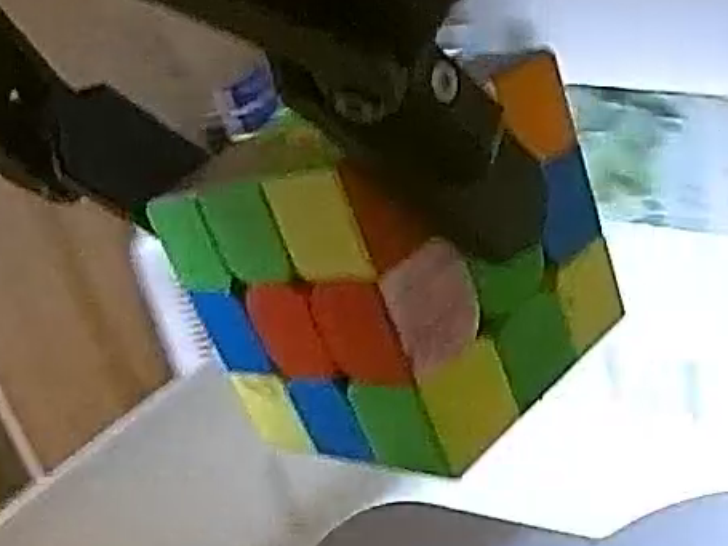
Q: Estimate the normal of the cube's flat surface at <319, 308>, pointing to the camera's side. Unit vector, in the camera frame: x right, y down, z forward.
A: x=-0.64, y=0.49, z=-0.59
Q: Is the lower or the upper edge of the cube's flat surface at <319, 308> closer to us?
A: The upper edge
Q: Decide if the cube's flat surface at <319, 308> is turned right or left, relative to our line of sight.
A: Left
